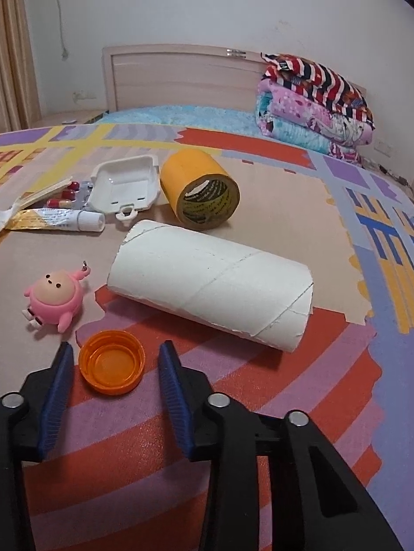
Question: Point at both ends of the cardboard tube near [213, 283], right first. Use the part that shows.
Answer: [309, 317] and [114, 252]

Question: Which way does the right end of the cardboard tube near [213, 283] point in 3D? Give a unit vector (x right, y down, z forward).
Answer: x=0.94, y=0.30, z=-0.13

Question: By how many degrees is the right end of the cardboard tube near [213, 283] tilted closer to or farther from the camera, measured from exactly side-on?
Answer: closer by 7 degrees

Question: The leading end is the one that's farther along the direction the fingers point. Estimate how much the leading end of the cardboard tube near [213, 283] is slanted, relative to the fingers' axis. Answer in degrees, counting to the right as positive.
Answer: -61

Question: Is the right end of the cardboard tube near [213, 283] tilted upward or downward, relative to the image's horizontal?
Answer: down

